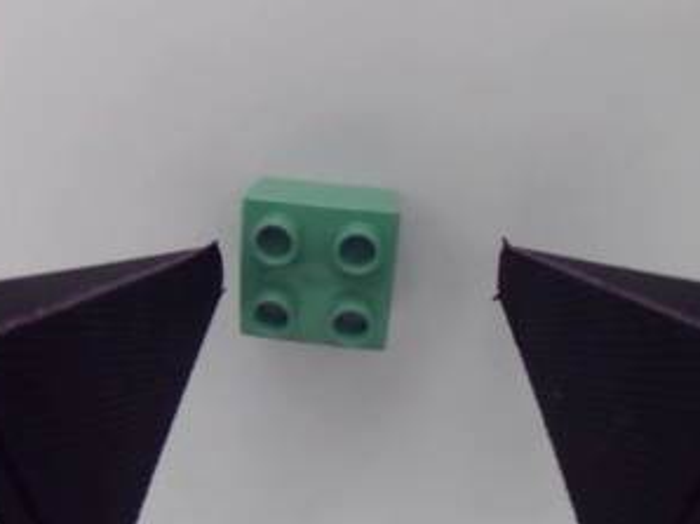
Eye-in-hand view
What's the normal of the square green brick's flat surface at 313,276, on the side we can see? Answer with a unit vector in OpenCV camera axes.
(-0.02, 0.36, -0.93)
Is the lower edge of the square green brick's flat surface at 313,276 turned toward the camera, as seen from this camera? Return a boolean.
false
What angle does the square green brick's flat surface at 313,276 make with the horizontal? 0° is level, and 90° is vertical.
2 deg
